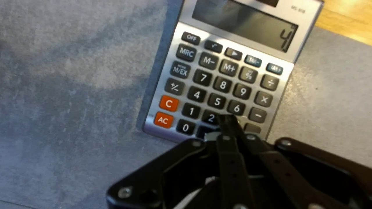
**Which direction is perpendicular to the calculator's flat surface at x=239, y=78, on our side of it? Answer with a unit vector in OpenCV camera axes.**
[0.06, 0.09, -0.99]

